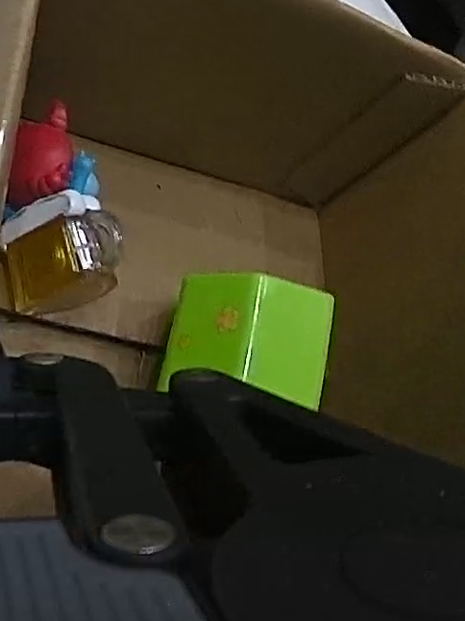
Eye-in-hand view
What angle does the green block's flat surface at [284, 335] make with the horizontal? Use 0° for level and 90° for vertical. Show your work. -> Normal (right, down, forward): (0.52, -0.22, -0.82)
Up: (0.57, -0.27, -0.78)
Result: 5°
